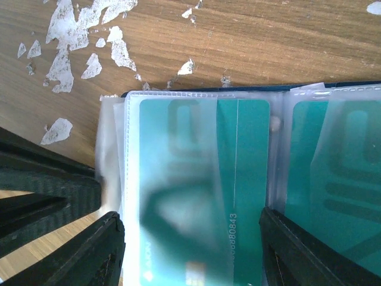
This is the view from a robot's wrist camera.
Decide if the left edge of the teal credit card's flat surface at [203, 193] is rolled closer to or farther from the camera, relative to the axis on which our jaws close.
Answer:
farther from the camera
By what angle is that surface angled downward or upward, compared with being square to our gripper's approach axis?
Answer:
upward by 23°
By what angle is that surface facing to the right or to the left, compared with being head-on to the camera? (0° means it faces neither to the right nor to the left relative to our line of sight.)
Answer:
to the left by 12°
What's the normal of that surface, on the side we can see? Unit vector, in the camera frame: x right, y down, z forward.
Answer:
(-0.26, 0.06, -0.96)
